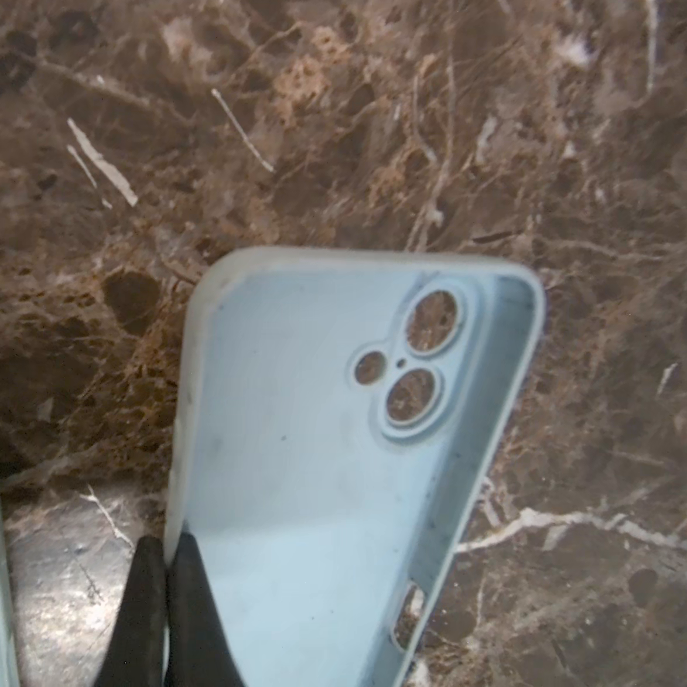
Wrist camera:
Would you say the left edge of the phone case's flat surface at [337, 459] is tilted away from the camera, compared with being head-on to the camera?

no

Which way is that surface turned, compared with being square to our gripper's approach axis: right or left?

right

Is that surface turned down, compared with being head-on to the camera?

yes

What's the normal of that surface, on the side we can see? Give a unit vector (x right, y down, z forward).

[0.63, 0.13, -0.76]

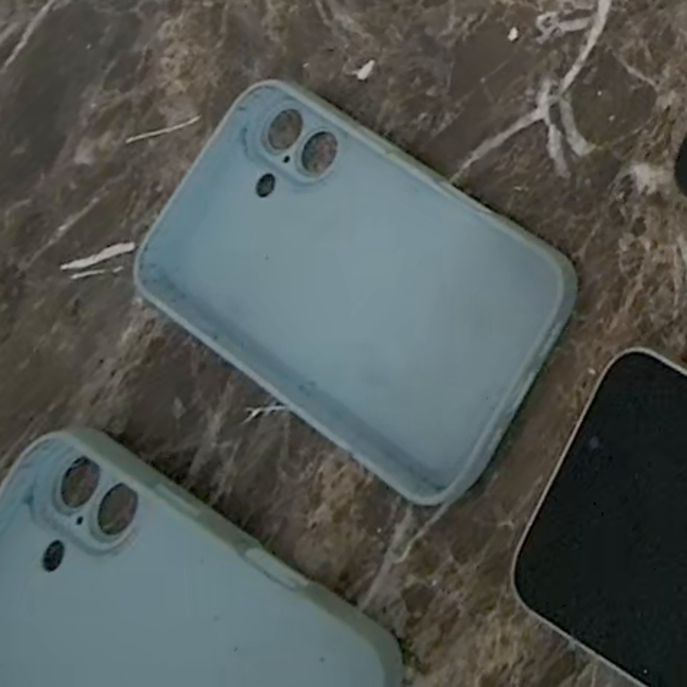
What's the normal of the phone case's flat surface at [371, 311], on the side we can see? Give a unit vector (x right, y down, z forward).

[-0.61, 0.00, -0.79]

